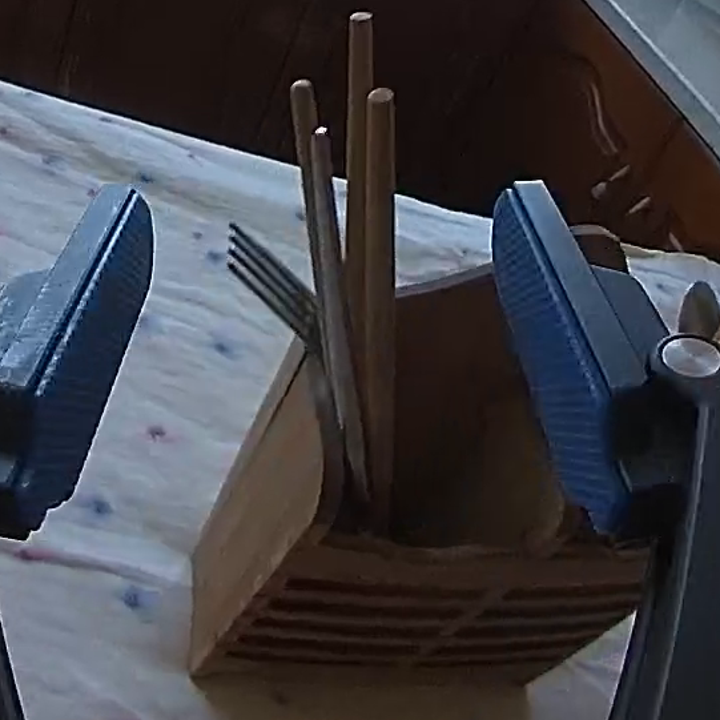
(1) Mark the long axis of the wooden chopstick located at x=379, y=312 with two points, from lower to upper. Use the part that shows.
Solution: x=380, y=534 and x=375, y=88
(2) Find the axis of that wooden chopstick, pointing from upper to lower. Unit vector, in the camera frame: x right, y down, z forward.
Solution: (0.02, 0.70, 0.72)
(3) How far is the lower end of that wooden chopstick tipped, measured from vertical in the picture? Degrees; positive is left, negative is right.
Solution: -1
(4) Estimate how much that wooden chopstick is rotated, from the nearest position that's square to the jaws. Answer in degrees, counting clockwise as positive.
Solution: -4
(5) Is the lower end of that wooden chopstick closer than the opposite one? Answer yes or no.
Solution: no
